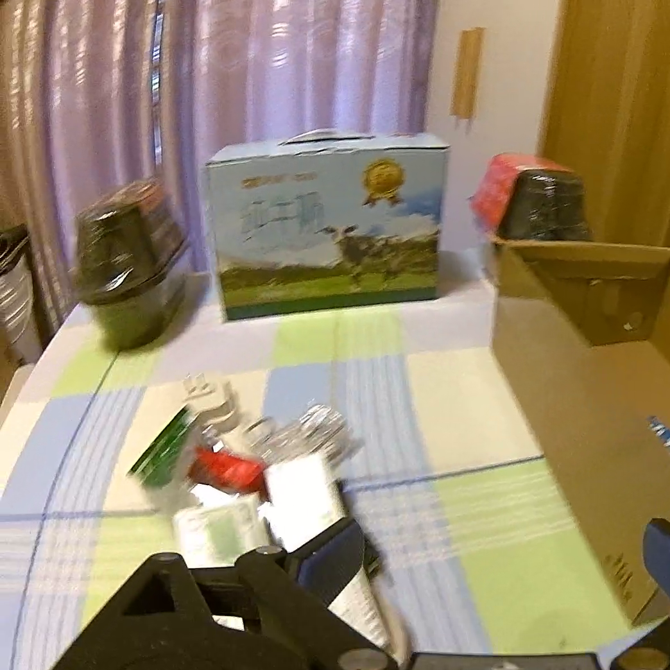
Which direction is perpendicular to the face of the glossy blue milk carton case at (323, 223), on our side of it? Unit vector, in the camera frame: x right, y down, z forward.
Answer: (0.06, 0.51, -0.86)
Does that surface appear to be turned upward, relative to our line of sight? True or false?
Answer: false
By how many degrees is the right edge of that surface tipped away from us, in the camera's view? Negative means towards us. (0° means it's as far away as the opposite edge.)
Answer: 1
